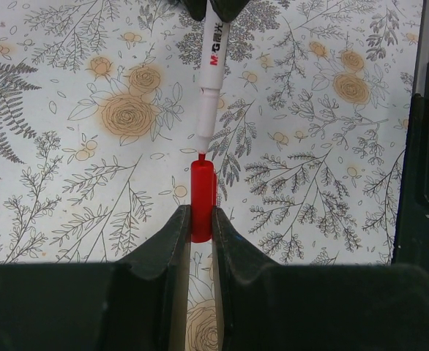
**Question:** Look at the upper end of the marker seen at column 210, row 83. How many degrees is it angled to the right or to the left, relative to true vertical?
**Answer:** 12° to the left

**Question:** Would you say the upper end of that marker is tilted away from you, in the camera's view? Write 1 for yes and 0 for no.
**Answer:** 0

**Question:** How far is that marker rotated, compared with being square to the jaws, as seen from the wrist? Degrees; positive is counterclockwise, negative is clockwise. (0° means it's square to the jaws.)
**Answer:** -6

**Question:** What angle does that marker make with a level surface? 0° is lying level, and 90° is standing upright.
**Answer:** 51°

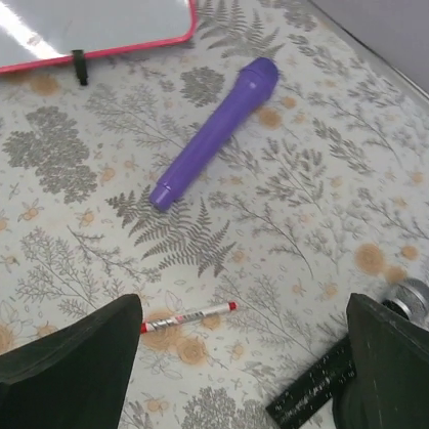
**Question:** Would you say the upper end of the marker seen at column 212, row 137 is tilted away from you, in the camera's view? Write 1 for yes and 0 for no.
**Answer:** 1

